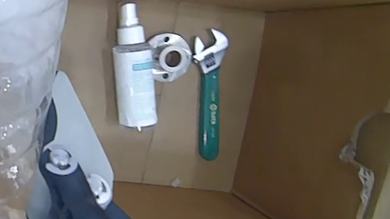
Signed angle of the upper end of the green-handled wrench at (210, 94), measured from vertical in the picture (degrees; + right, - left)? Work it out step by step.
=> Ends: upper (210, 28); lower (208, 160)
Result: 1
